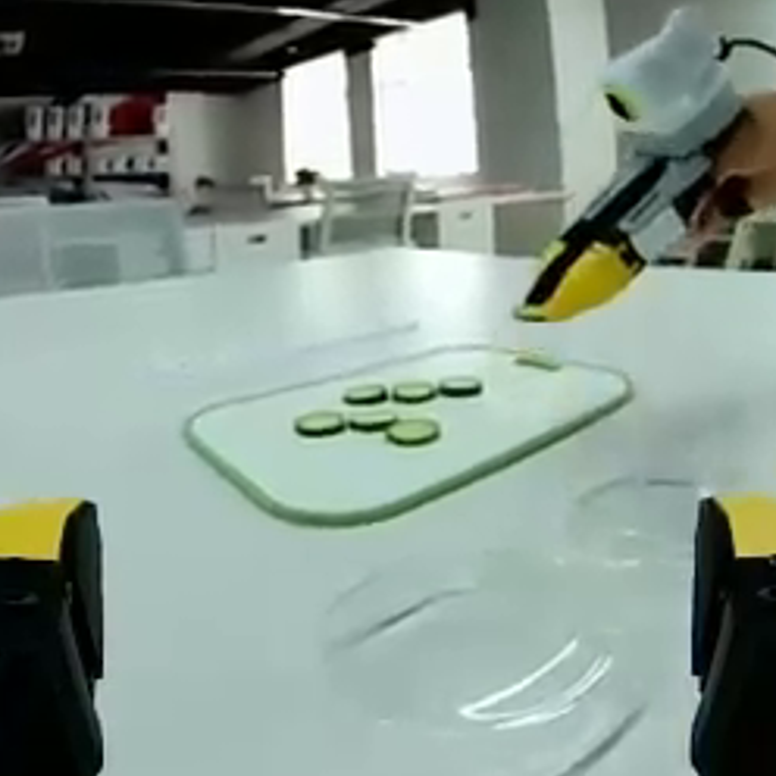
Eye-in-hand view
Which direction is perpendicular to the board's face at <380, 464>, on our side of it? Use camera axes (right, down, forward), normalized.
x=-0.06, y=-0.95, z=-0.32

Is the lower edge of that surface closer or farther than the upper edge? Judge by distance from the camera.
closer

